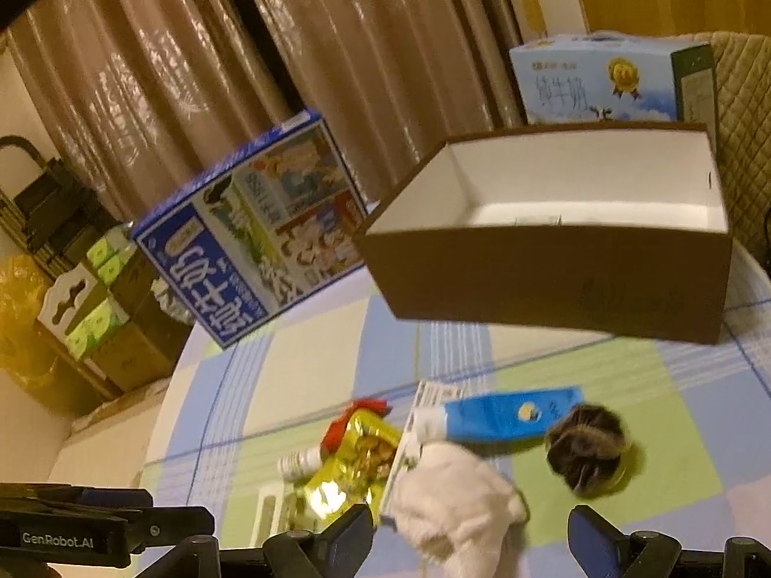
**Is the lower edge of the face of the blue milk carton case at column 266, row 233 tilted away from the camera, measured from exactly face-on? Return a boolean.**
True

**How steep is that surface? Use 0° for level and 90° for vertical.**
88 degrees

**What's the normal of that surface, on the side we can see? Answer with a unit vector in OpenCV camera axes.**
[0.27, 0.48, -0.84]

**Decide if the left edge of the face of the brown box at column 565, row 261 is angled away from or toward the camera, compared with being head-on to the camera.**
Away from the camera

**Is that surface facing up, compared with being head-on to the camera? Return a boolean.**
False

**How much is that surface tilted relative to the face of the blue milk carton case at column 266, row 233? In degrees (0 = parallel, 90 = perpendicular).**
45 degrees

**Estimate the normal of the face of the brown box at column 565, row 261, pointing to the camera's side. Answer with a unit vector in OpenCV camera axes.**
[-0.43, 0.69, -0.58]

